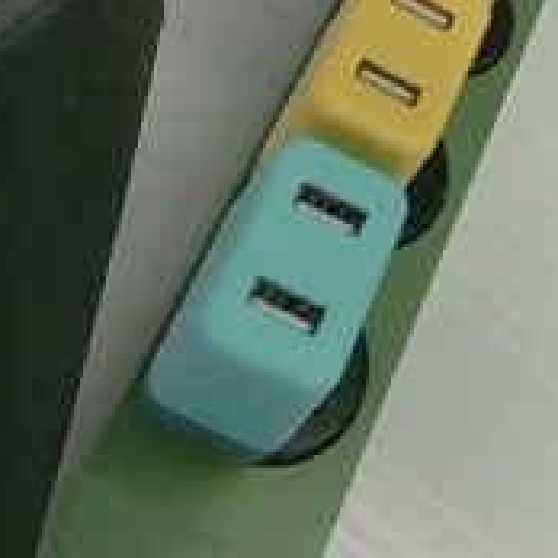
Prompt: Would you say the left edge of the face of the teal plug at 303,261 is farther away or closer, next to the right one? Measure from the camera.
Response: Closer

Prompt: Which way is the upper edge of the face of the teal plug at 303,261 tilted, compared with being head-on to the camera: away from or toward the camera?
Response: Away from the camera

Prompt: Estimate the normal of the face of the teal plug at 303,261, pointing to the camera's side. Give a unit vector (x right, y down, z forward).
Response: [0.27, -0.30, -0.91]

